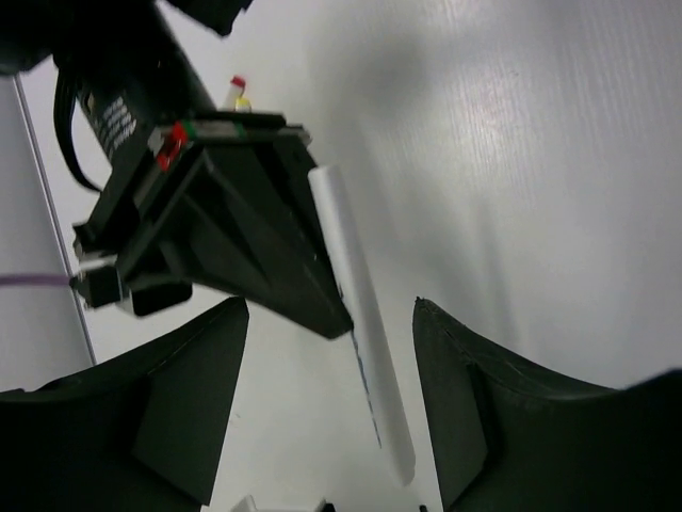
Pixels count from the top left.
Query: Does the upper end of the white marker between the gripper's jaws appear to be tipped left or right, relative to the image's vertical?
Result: Left
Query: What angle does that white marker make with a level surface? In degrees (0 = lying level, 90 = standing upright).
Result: 0°
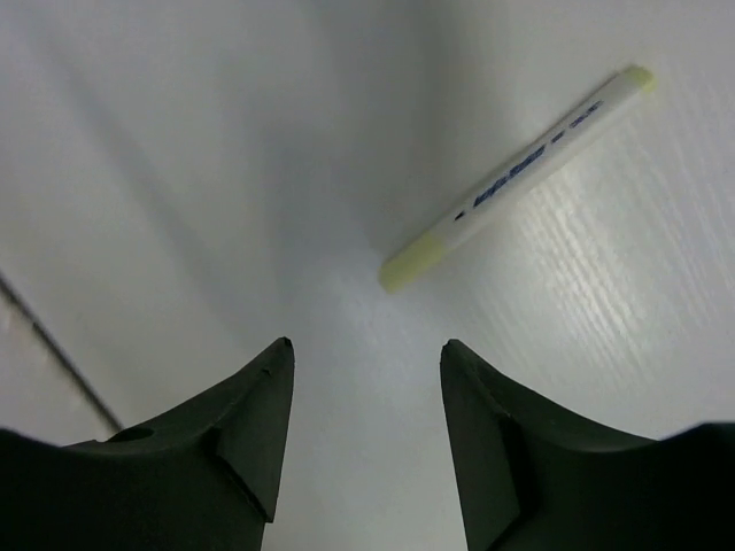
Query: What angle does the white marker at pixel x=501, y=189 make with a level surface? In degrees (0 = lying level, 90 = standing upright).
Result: 0°
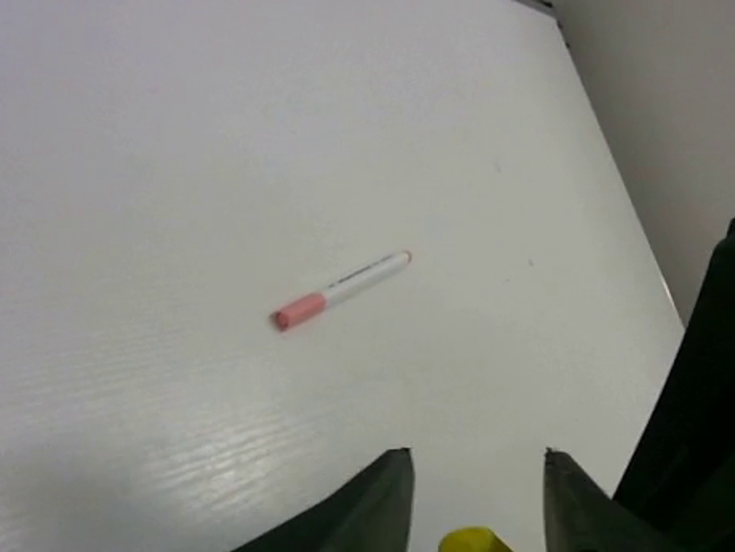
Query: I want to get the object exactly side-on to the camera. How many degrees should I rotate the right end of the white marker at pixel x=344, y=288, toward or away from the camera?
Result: Turn it 47° toward the camera
